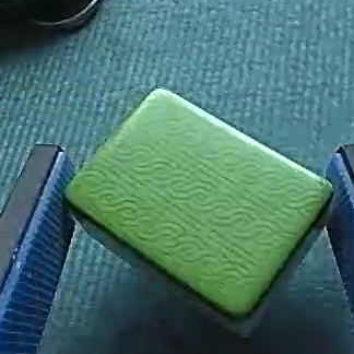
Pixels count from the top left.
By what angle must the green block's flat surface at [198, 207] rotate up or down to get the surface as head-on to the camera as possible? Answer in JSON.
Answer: {"turn": "down", "degrees": 19}
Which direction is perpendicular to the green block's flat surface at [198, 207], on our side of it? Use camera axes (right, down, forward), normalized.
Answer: [-0.11, -0.37, -0.92]
